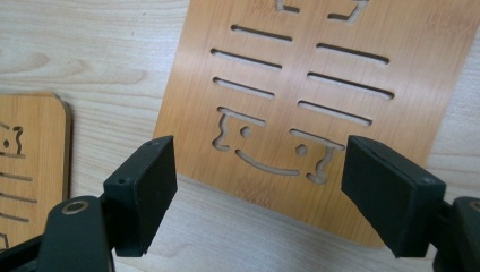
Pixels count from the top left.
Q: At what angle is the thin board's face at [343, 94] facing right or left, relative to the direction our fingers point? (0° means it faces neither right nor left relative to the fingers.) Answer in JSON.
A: {"direction": "left", "degrees": 17}
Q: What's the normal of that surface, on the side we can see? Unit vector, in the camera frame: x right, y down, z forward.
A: (-0.27, 0.01, -0.96)
